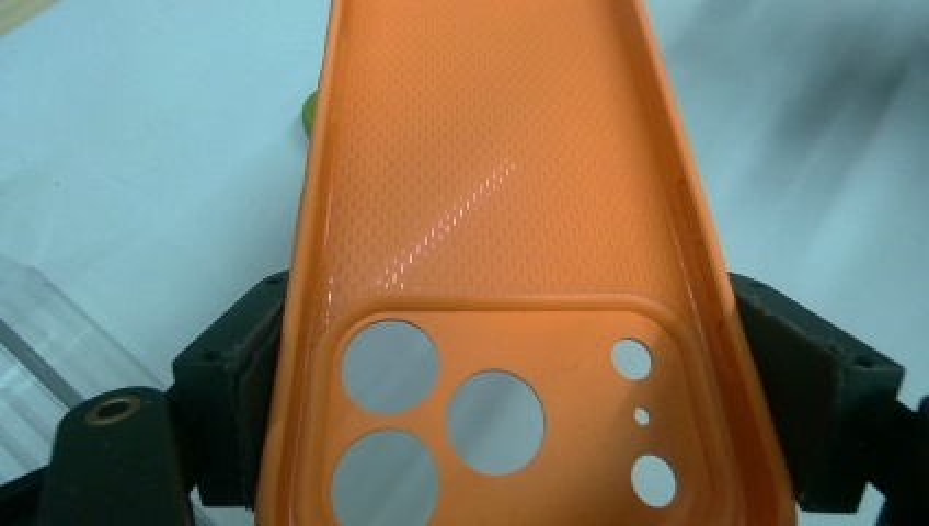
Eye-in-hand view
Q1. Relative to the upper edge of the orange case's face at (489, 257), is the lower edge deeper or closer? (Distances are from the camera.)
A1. closer

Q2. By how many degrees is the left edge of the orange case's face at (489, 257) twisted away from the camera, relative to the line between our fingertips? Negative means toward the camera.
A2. -4

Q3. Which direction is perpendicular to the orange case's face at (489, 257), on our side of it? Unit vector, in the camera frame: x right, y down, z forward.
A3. x=0.08, y=-0.45, z=-0.89

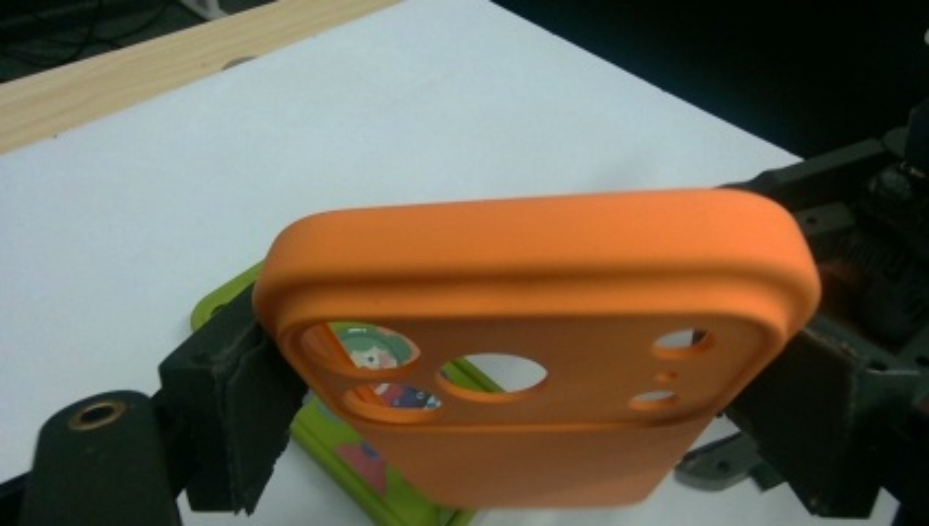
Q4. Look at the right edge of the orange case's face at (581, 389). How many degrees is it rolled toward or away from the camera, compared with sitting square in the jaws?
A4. toward the camera by 2°

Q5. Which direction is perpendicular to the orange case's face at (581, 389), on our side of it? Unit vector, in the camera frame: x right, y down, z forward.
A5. x=-0.04, y=0.77, z=-0.64

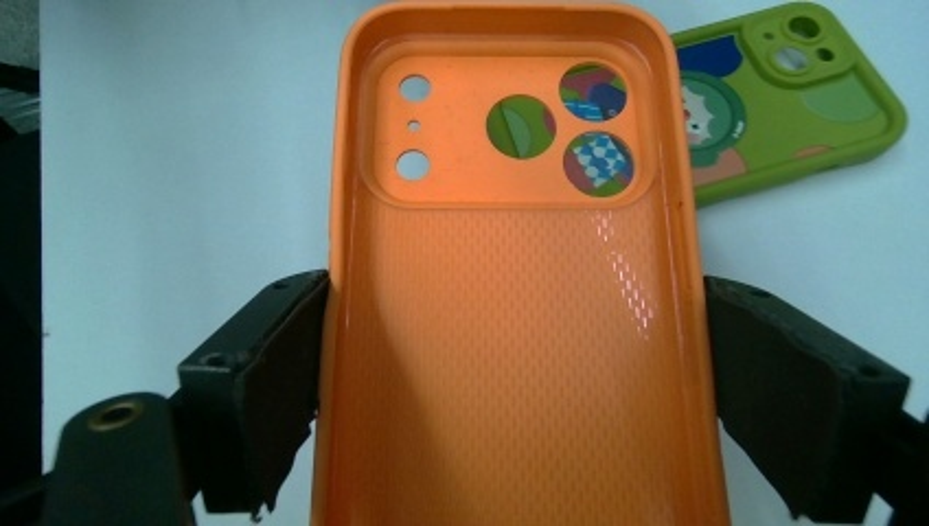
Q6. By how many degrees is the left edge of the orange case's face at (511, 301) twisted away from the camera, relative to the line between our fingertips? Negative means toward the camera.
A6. 1

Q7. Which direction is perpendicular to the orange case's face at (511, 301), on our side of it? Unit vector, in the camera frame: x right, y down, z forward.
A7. x=-0.01, y=-0.23, z=-0.97

